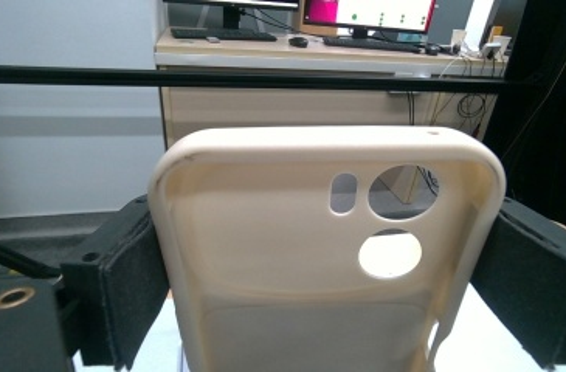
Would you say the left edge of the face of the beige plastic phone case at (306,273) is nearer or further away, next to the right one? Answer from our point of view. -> nearer
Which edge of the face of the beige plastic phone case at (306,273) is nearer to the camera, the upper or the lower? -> upper
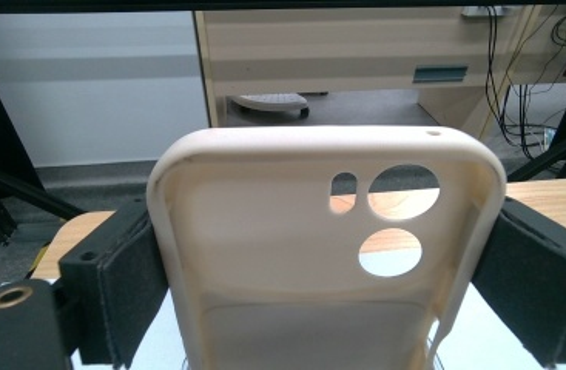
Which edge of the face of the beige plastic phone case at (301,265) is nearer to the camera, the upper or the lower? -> upper
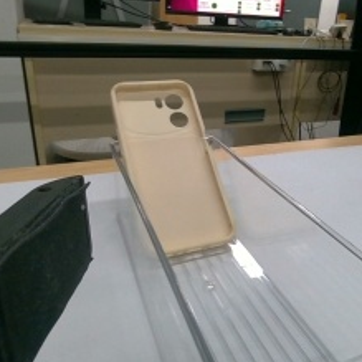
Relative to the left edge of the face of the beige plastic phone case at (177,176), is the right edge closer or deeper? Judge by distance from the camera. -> deeper
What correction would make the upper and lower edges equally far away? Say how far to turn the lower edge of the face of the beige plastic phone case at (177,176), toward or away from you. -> turn it 26 deg away from me
